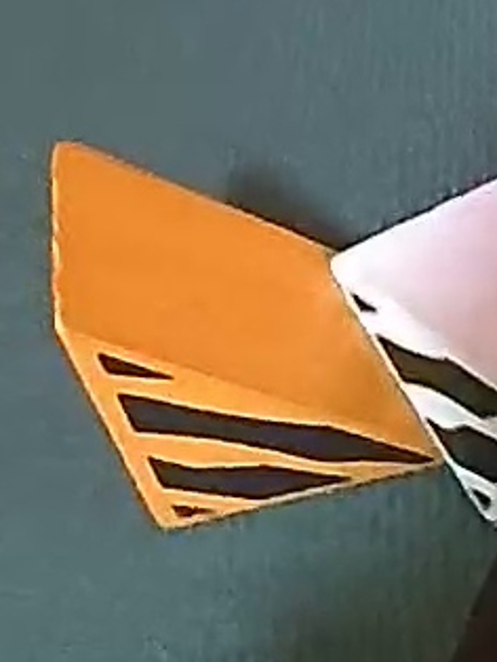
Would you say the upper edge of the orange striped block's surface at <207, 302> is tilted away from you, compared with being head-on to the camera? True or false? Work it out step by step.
Normal (right, down, forward): x=0.53, y=-0.57, z=-0.63
Result: true

